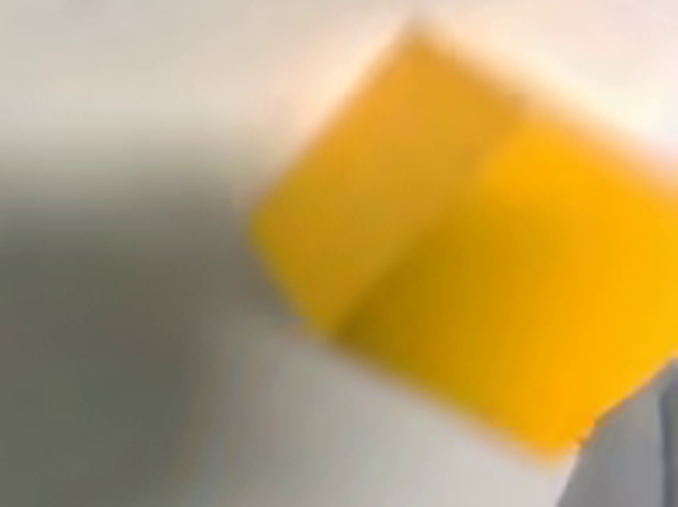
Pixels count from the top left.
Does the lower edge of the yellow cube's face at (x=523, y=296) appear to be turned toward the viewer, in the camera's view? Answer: no
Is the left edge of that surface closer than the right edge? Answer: yes
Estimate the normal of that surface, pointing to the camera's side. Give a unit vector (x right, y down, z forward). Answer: [0.27, 0.43, -0.86]
